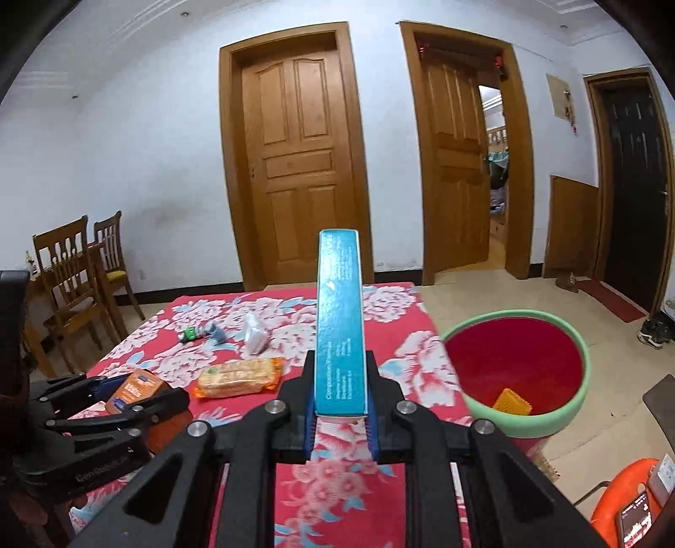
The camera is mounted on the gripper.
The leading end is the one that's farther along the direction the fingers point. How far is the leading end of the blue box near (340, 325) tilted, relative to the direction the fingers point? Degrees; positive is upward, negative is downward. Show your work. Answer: Ends: upper (338, 229); lower (342, 421)
Axis, lower to upper (right, down, forward): (-0.01, -0.81, 0.58)
Fingers: (0.00, -0.18, 0.98)
Result: 44
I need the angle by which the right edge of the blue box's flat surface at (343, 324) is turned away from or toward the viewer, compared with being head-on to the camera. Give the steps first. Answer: Normal (right, down, forward): (-0.03, -0.58, -0.81)
Result: 1° toward
